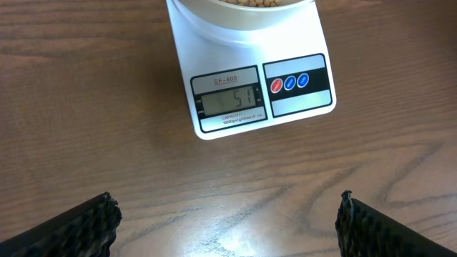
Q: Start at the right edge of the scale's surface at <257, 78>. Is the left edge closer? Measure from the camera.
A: Yep.
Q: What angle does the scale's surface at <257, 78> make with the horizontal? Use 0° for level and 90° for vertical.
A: 5°.
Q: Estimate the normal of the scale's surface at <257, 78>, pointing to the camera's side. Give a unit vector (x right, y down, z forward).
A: x=0.14, y=0.00, z=-0.99
